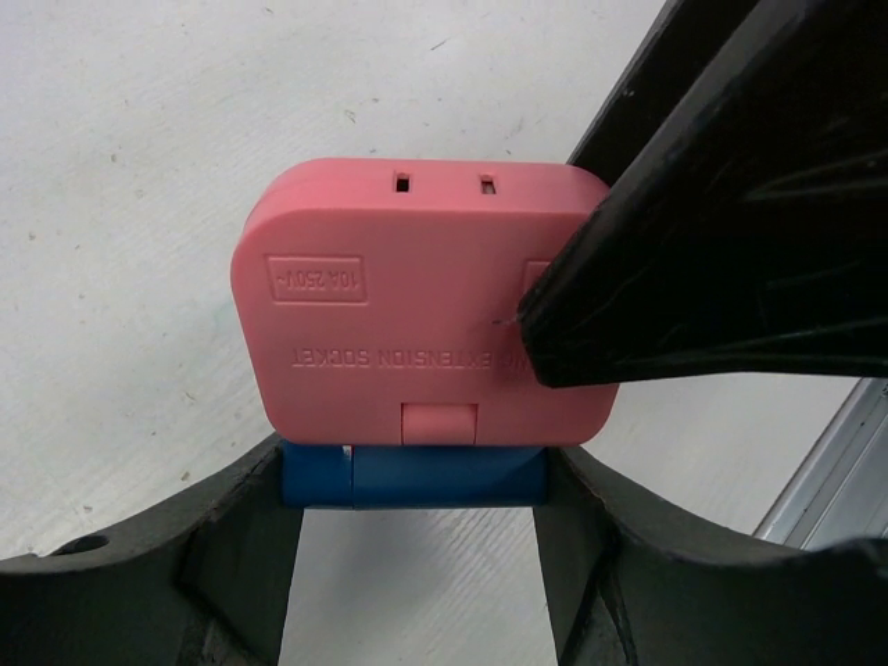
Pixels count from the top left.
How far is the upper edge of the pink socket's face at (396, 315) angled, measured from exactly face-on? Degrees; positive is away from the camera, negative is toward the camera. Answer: -36
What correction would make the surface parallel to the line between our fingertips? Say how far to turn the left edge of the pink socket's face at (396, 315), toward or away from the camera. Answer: turn it 2° away from the camera
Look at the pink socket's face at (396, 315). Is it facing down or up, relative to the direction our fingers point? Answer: up
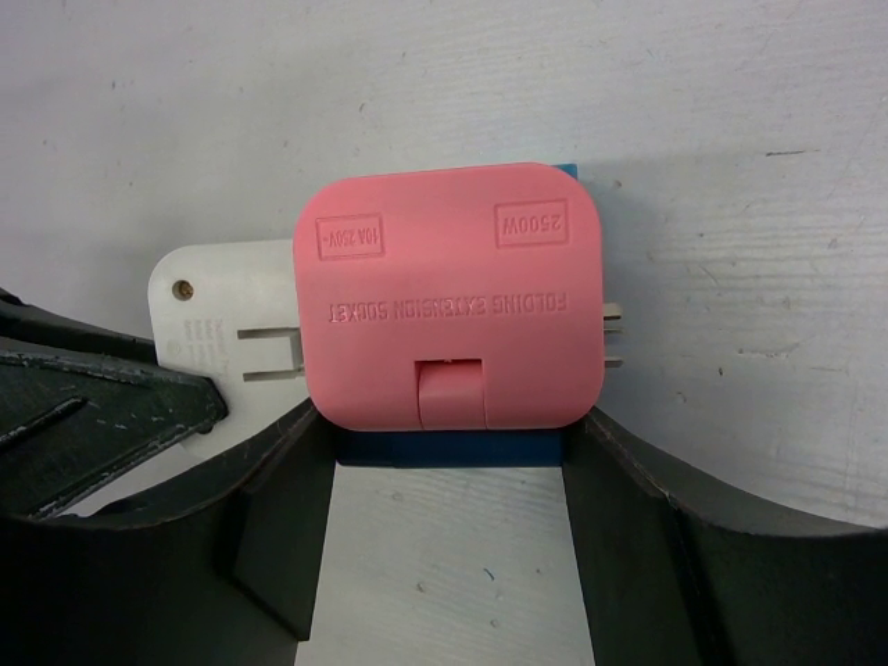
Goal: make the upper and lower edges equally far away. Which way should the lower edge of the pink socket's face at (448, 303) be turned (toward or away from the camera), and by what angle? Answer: turn it 4° toward the camera
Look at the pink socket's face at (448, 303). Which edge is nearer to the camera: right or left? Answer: right
